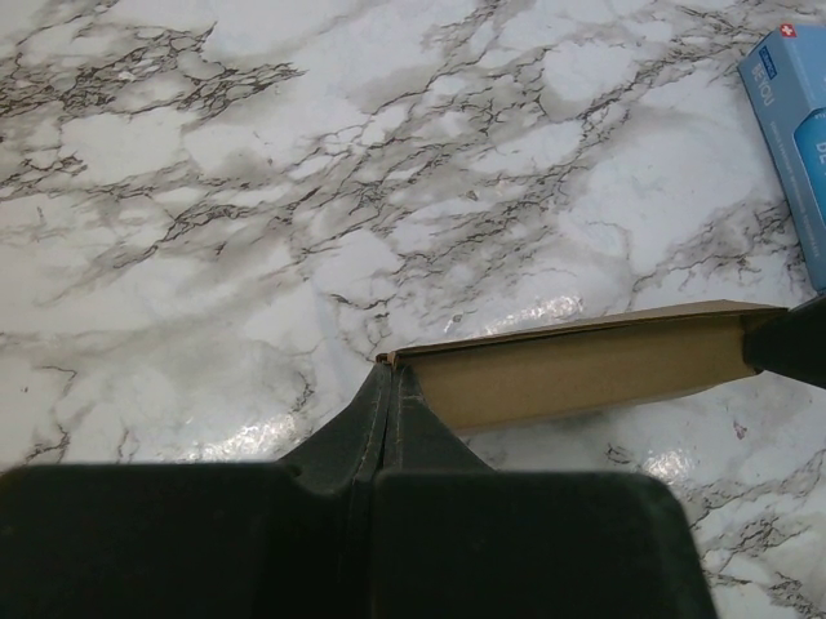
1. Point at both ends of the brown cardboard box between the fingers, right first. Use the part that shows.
<792, 331> and <384, 399>
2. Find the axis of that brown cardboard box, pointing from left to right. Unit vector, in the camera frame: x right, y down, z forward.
[0.97, -0.13, 0.19]
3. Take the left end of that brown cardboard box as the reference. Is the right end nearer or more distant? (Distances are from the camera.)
More distant
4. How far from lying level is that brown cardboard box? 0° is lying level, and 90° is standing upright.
1 deg
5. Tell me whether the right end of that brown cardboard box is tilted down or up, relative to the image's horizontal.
Up
